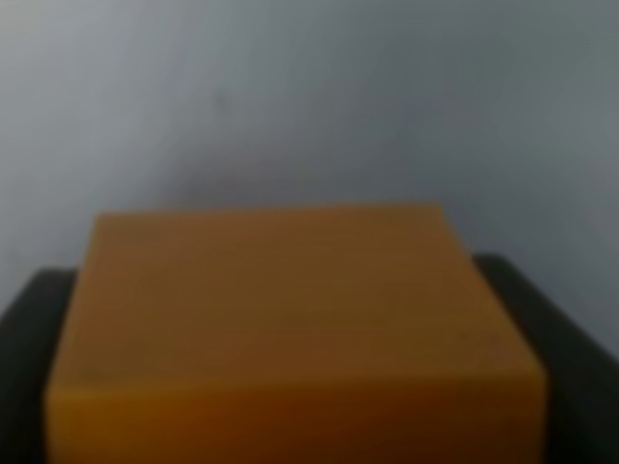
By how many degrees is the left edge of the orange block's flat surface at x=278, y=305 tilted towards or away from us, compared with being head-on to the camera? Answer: 2° towards us.
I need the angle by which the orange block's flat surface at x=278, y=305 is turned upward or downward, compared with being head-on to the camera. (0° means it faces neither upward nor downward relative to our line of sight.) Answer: 58° upward.
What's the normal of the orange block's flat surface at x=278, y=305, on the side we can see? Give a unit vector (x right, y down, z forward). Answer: x=0.03, y=-0.89, z=-0.46
